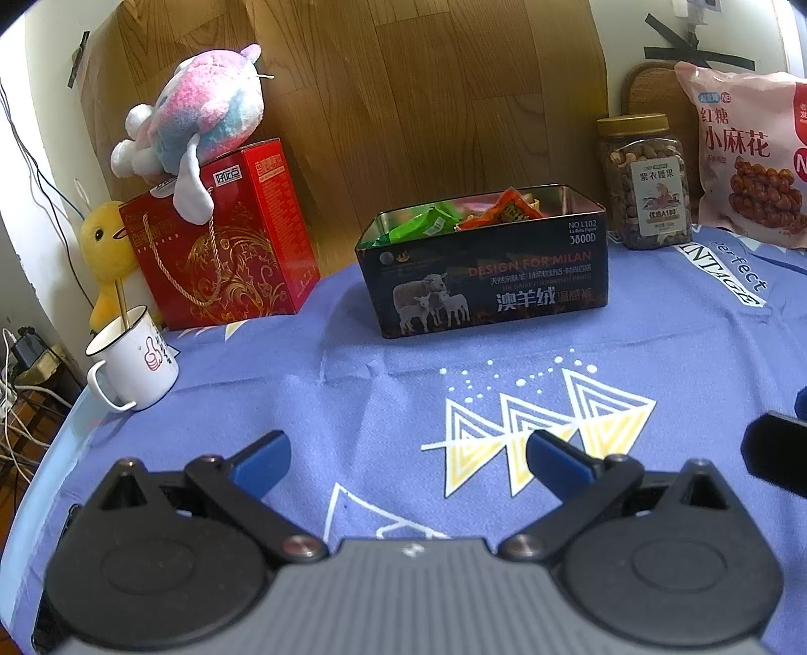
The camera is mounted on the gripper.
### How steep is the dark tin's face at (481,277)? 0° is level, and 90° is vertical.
86 degrees

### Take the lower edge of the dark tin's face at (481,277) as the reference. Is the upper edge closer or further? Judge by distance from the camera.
closer

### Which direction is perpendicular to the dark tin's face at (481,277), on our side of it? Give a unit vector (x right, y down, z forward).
x=-0.09, y=0.52, z=-0.85

